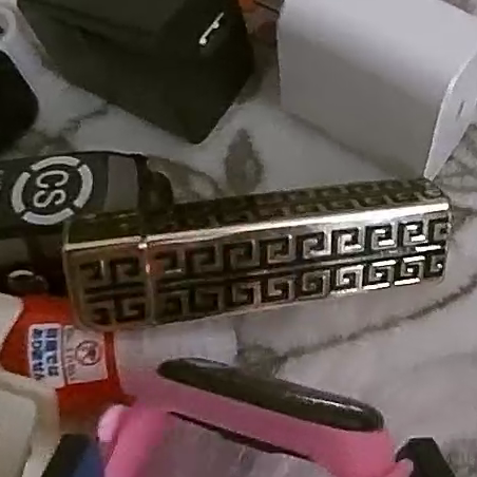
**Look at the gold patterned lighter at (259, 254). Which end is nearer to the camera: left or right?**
The left end

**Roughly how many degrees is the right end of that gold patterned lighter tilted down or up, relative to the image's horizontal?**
9° up

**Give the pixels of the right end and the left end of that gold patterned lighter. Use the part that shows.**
(451, 225) and (66, 285)

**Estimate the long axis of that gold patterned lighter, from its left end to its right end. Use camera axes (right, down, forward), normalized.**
x=0.98, y=-0.15, z=0.15

